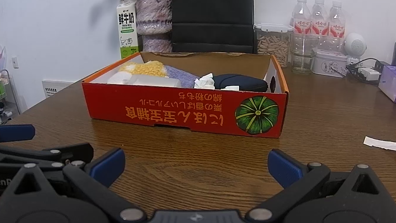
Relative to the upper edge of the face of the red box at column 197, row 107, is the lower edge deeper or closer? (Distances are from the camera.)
deeper

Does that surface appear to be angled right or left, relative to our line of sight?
left

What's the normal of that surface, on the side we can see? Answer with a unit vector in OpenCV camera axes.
[-0.22, 0.50, -0.84]

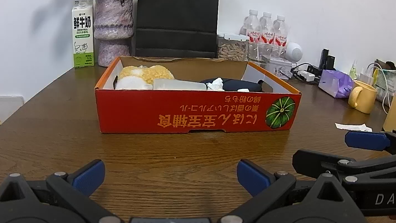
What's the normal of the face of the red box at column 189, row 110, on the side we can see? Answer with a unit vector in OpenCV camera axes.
[0.20, 0.49, -0.85]

